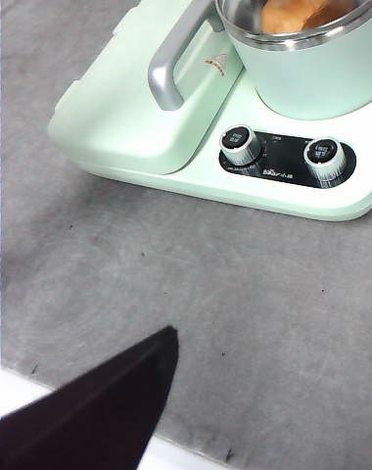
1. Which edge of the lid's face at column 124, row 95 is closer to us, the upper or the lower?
Lower.
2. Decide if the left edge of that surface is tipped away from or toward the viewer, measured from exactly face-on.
Away.
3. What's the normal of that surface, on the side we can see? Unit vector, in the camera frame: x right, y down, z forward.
[-0.48, -0.45, -0.75]
